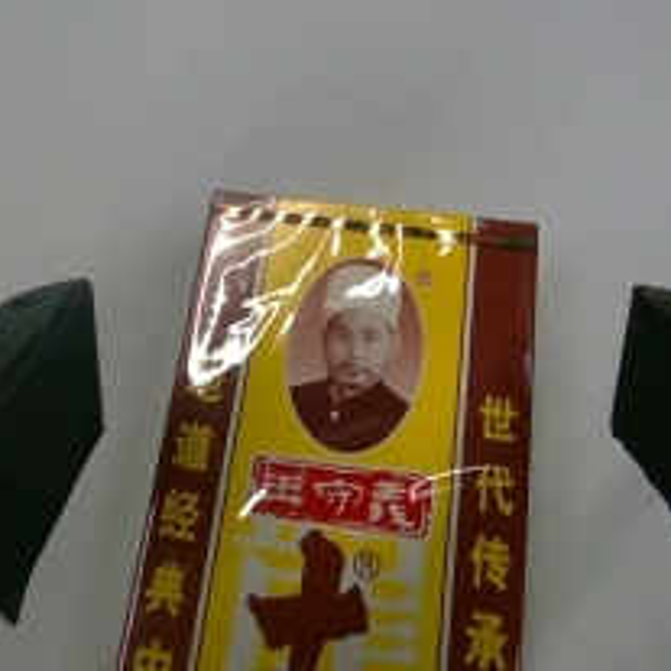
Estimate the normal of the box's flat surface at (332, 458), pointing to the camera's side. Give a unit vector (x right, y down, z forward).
[0.00, -0.28, -0.96]

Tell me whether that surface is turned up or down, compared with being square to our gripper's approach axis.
up

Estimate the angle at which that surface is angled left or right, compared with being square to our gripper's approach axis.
left by 4 degrees

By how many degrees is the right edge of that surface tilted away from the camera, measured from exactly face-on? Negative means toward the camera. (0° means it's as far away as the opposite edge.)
0

